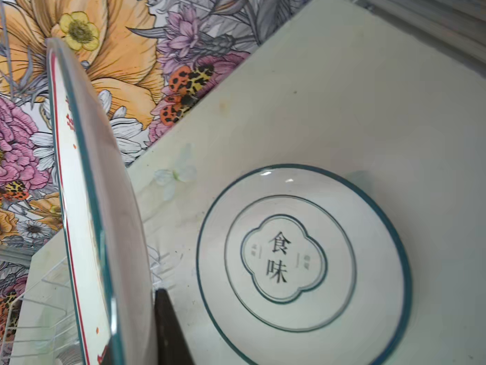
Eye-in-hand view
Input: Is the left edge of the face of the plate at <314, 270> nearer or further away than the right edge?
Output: further away
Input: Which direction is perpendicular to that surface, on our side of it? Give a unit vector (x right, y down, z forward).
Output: (-0.47, -0.33, -0.82)
